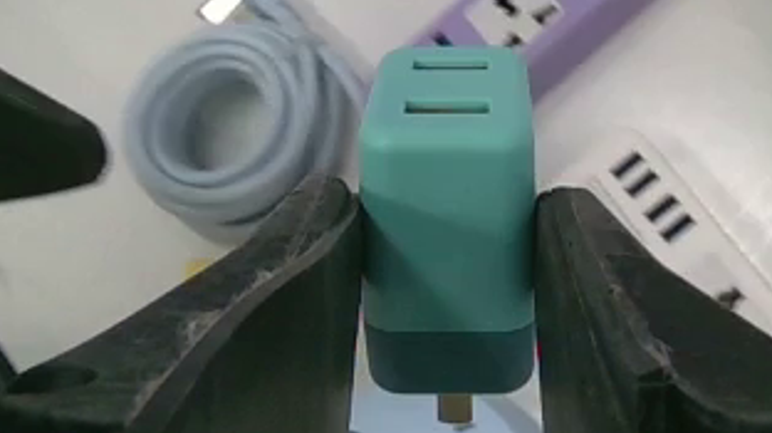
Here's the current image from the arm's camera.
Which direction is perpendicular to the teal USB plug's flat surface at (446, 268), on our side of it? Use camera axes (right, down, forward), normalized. (-0.09, 0.42, -0.90)
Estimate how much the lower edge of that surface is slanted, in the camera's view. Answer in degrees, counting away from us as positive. 28
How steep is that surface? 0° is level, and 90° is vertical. 45°
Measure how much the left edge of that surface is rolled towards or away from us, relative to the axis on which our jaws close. away from us by 1°
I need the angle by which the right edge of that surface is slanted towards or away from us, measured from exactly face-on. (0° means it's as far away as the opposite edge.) towards us by 2°
